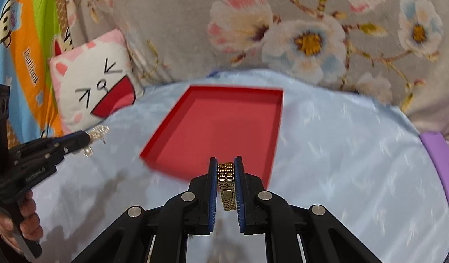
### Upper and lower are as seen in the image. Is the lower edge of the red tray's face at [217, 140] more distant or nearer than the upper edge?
Nearer.

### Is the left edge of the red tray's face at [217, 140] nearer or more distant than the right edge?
More distant.

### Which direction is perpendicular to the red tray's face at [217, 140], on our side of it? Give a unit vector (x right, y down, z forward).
[-0.17, -0.66, -0.73]

